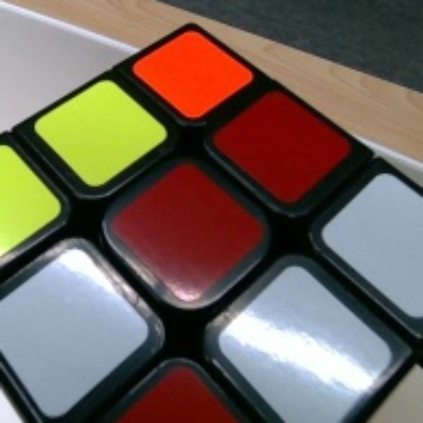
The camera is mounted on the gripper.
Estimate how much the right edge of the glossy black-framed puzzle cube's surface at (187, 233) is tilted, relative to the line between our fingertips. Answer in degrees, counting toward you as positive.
0
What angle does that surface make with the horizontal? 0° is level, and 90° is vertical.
5°
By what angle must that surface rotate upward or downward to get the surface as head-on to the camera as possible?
turn it 23° downward
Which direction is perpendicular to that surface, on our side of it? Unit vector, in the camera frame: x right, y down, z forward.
(0.17, -0.44, -0.88)
